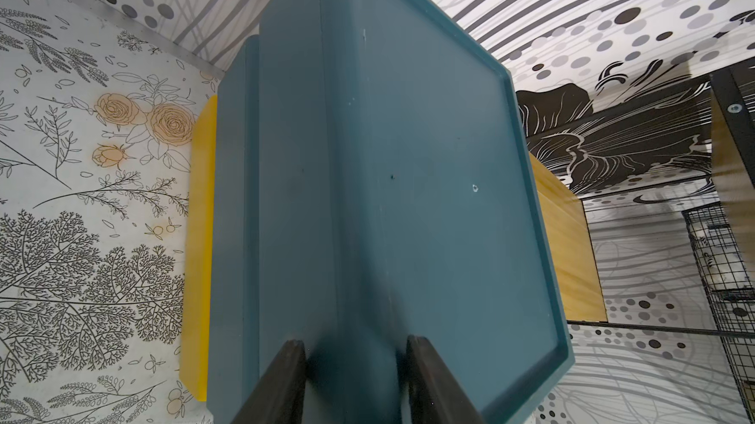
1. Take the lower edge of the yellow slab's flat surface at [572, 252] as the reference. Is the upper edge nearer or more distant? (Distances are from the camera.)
more distant
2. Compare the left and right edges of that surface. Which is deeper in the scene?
right
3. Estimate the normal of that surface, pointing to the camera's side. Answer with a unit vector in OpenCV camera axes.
[0.71, -0.18, -0.68]
